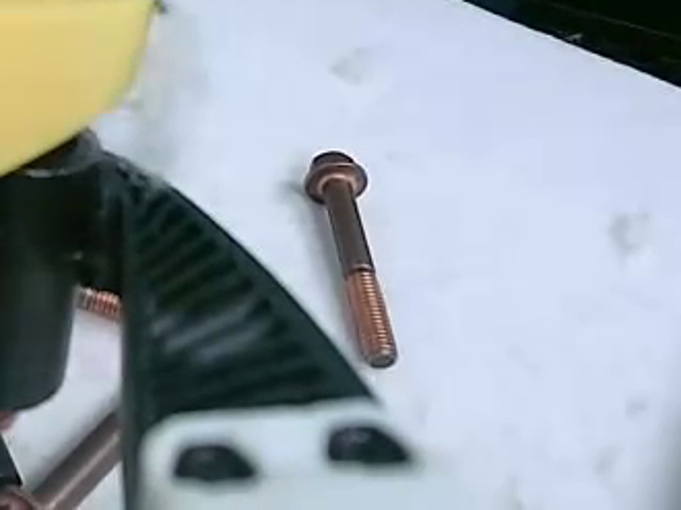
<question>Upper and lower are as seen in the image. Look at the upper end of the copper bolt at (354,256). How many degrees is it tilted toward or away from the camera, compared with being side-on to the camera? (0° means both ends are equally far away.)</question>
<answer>39° away.</answer>
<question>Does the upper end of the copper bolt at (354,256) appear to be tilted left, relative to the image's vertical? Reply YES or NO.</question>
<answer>YES</answer>
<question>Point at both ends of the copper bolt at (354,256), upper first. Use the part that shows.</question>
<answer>(328,152) and (382,367)</answer>
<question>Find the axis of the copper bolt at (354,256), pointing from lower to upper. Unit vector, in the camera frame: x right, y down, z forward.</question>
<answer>x=-0.15, y=-0.76, z=0.63</answer>
